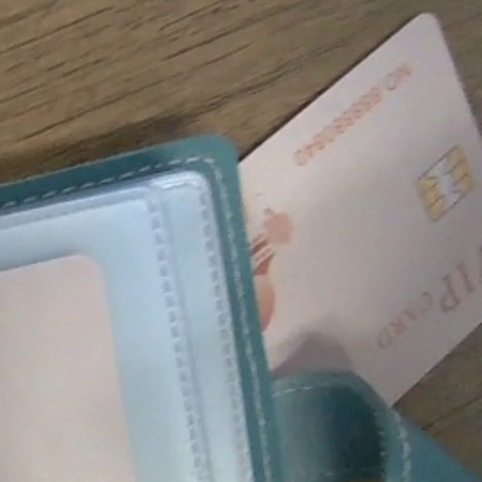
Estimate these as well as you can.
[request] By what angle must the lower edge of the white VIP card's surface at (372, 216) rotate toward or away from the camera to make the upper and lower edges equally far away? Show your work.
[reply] Normal (right, down, forward): x=0.65, y=-0.07, z=-0.75
Result: Turn it away from the camera by 6°.
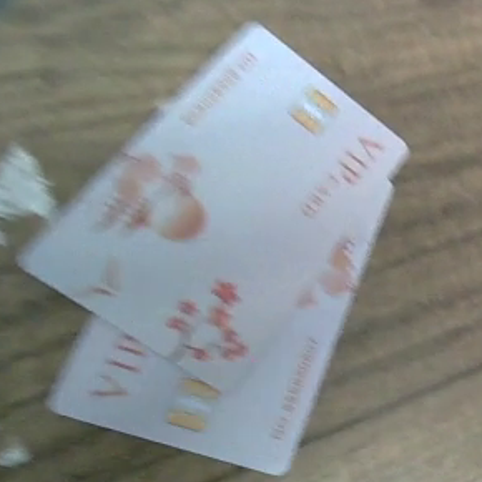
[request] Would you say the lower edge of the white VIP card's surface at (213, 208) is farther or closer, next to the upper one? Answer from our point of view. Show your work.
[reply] Normal (right, down, forward): x=0.09, y=-0.23, z=-0.97
Result: Closer.
